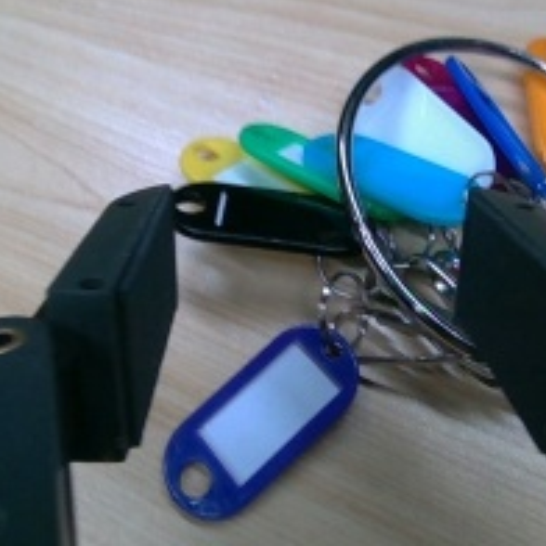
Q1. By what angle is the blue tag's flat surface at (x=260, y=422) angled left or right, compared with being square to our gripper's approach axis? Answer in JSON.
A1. {"direction": "left", "degrees": 11}

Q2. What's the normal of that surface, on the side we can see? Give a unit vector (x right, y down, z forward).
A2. (-0.13, -0.34, -0.93)

